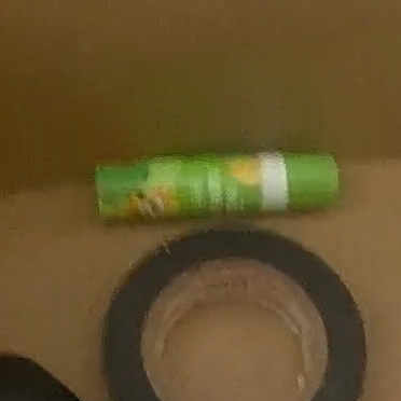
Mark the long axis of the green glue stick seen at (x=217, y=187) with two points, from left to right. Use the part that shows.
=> (x=93, y=195) and (x=340, y=182)
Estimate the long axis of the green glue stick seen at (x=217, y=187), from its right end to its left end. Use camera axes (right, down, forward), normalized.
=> x=-1.00, y=0.05, z=-0.07
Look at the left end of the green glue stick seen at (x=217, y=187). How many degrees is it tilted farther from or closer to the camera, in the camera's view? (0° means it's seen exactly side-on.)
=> 5° closer to the camera.
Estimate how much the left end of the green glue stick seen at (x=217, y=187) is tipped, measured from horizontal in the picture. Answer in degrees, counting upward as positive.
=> -3
